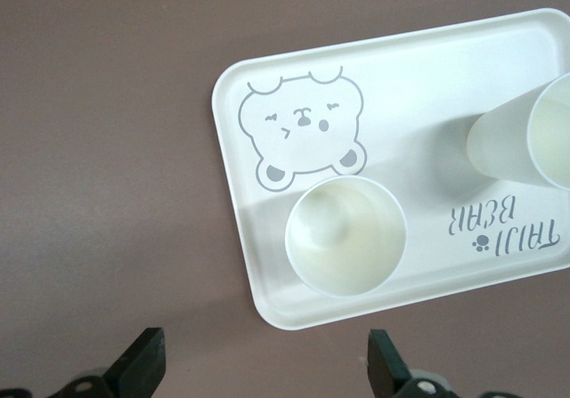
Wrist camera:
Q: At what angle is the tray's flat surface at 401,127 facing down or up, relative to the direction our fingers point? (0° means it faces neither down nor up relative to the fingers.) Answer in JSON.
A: {"direction": "down", "degrees": 2}
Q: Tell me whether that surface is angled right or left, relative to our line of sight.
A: Right
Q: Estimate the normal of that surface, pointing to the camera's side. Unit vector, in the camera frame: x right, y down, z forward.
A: x=0.08, y=0.06, z=-0.99
